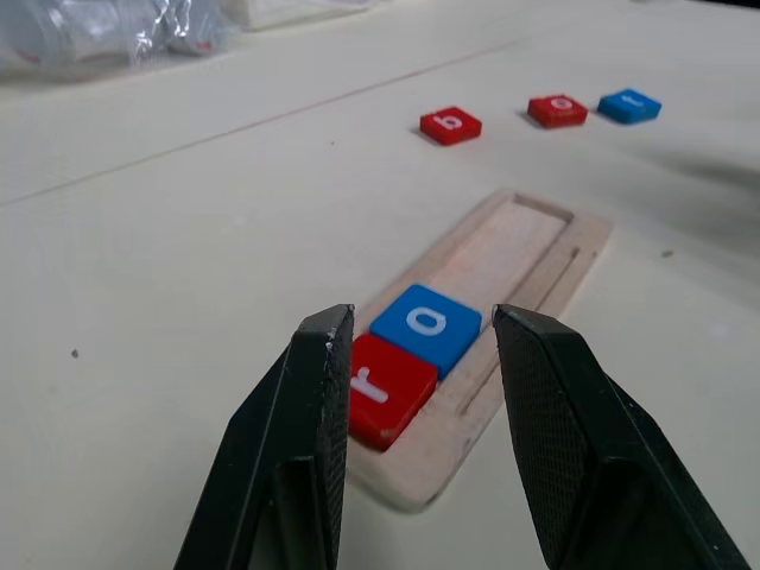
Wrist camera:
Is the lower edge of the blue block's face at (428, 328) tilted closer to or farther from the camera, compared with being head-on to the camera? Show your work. Normal (right, down, forward): [0.05, -0.74, -0.67]
Result: Closer.
